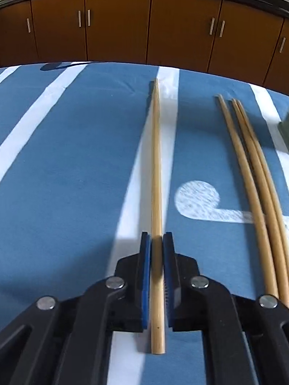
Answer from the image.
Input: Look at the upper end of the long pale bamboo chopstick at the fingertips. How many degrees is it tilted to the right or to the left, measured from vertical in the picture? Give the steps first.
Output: Ends: upper x=155, y=79; lower x=157, y=354
Result: 0°
